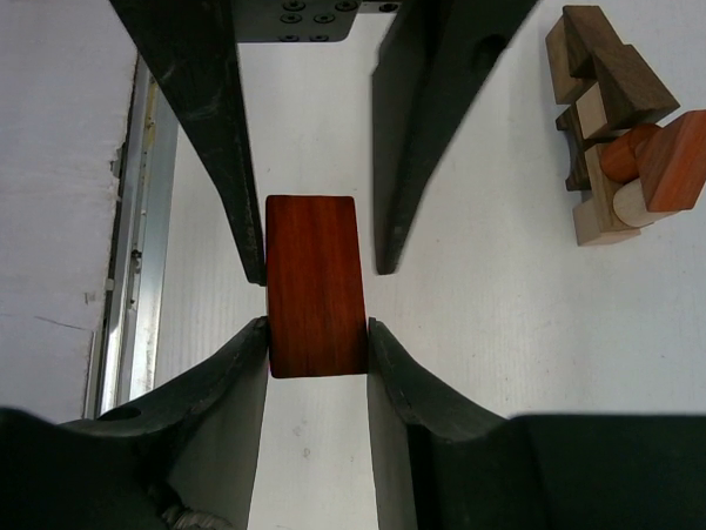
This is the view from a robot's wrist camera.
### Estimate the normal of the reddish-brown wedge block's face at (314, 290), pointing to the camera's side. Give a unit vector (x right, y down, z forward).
[0.17, -0.34, -0.92]

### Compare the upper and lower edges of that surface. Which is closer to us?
lower

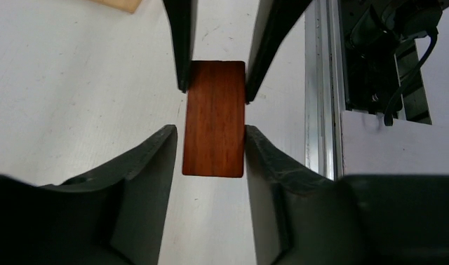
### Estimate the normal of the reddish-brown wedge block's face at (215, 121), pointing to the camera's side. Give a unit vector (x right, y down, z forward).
[-0.03, -0.16, -0.99]

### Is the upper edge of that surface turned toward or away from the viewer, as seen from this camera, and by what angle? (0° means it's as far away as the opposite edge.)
away by 11 degrees

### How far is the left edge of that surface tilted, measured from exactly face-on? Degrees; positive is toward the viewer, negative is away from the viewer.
-4

